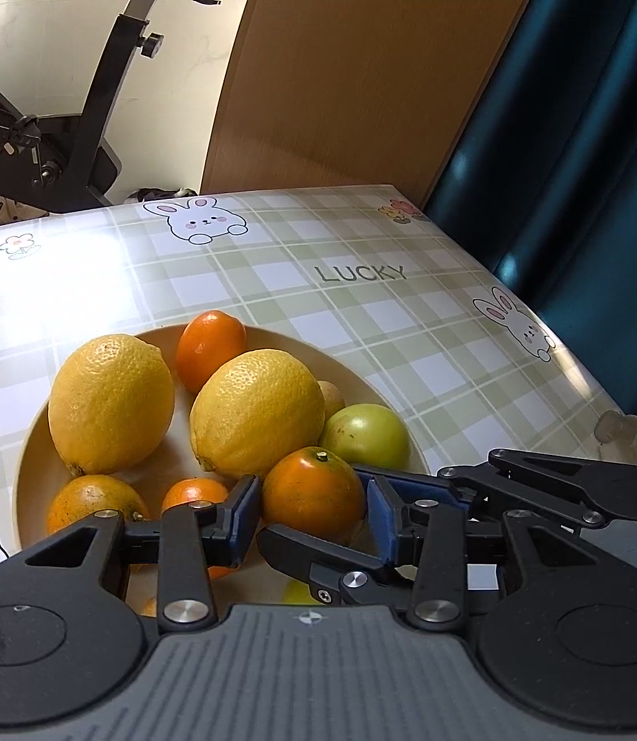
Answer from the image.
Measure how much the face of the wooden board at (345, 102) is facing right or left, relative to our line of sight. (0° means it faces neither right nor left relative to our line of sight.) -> 6° right
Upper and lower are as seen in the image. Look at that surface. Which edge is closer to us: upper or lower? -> upper
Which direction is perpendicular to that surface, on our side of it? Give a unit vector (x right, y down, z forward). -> x=0.05, y=0.77, z=-0.64
